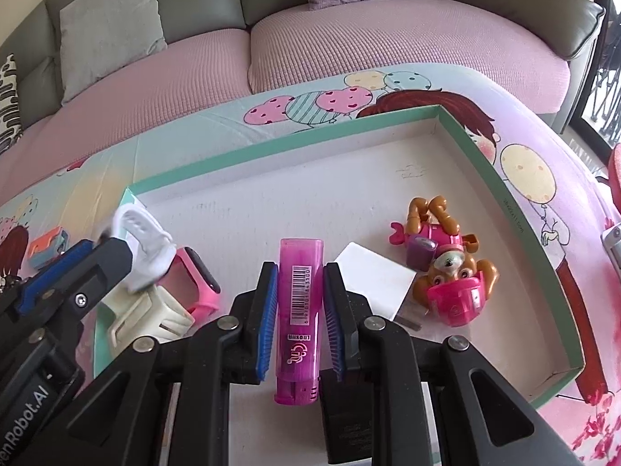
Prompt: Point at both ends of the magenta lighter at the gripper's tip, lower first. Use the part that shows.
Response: (294, 405) and (303, 238)

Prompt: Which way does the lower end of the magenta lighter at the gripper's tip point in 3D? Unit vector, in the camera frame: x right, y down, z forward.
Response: x=-0.04, y=0.97, z=-0.26

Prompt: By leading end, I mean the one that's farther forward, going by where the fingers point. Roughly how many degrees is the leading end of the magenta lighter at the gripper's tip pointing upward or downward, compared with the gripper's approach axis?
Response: 53° up

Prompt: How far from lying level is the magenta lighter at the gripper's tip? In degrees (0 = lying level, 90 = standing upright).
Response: 16°

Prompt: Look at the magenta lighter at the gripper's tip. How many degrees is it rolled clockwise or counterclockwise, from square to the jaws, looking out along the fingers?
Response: 4° CW

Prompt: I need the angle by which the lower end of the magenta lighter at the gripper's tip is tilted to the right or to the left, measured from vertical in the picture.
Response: 3° left

